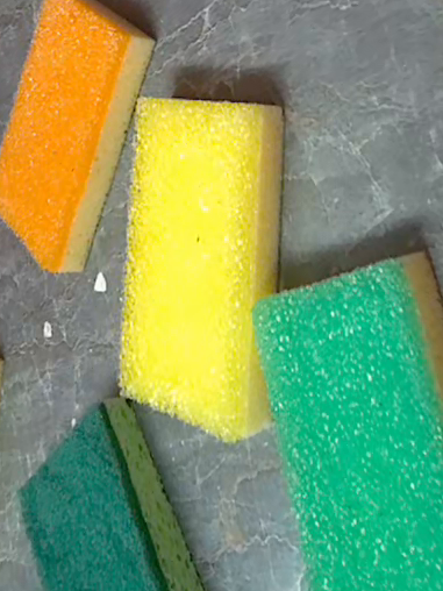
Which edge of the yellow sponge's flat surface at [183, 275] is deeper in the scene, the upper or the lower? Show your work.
Normal (right, down, forward): x=-0.68, y=0.14, z=-0.72
Result: lower
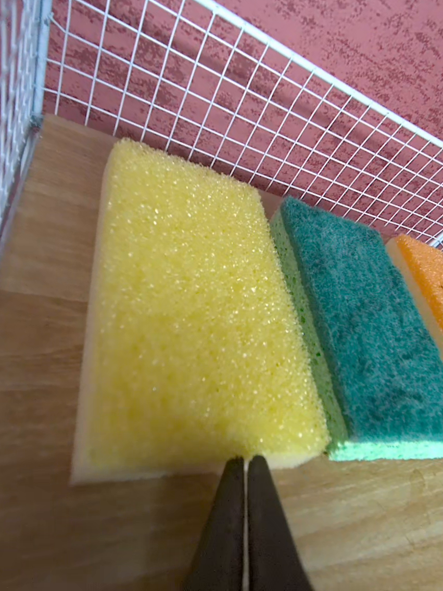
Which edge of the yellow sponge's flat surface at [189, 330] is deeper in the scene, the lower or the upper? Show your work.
Normal (right, down, forward): x=0.41, y=-0.55, z=-0.73
Result: upper
